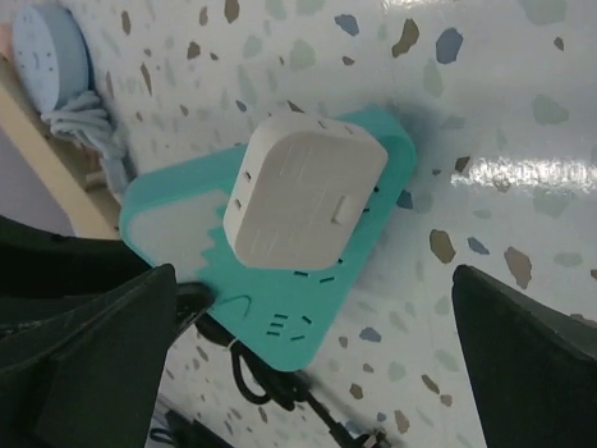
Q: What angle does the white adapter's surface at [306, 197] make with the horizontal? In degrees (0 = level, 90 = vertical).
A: 63°.
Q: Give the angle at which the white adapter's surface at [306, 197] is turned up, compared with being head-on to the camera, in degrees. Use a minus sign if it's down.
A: -34
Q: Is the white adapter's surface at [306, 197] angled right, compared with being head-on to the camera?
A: Yes.
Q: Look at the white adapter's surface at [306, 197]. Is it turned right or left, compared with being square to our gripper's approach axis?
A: Right.
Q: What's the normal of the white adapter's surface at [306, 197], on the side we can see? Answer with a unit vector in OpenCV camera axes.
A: [0.30, 0.58, -0.76]
